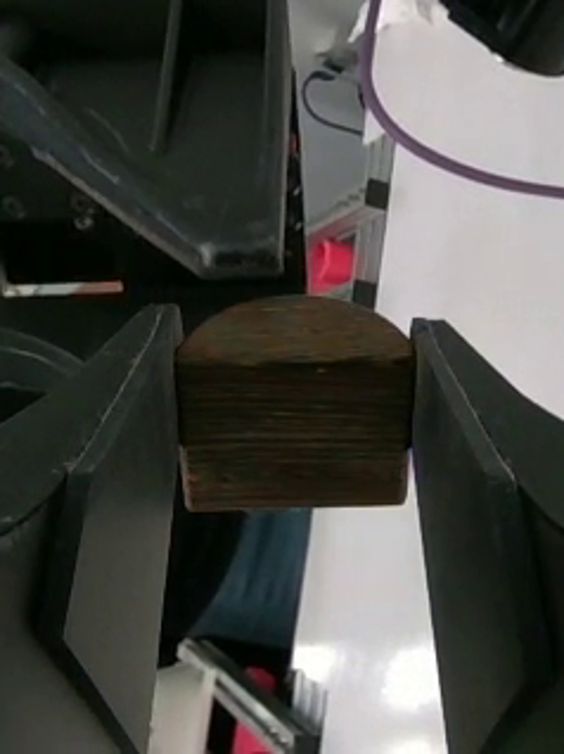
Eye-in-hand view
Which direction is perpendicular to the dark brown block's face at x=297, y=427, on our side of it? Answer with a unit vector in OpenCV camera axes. [-0.02, 0.57, -0.82]
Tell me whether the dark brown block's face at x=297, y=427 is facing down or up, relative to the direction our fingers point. up
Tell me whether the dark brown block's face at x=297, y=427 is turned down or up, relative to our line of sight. down
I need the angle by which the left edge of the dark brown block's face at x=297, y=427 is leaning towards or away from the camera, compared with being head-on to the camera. 0°
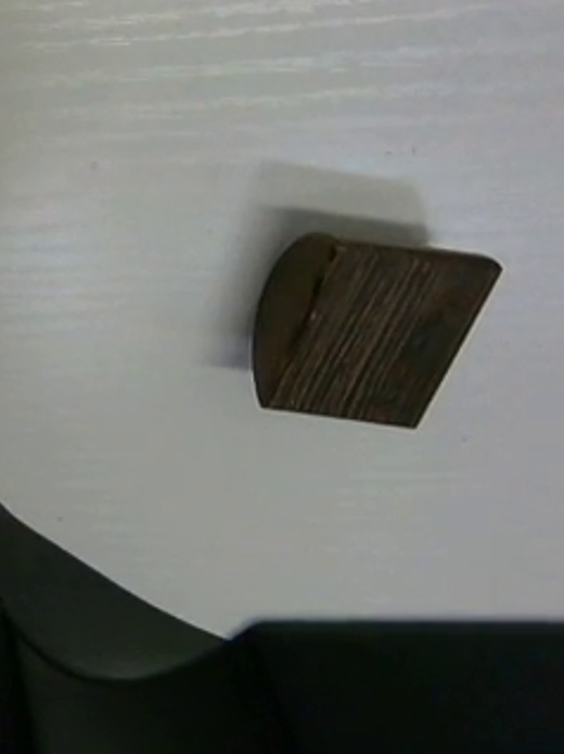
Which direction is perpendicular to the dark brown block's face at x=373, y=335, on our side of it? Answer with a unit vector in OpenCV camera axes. [0.29, 0.54, -0.79]
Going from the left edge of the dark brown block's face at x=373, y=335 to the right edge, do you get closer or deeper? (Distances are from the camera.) deeper
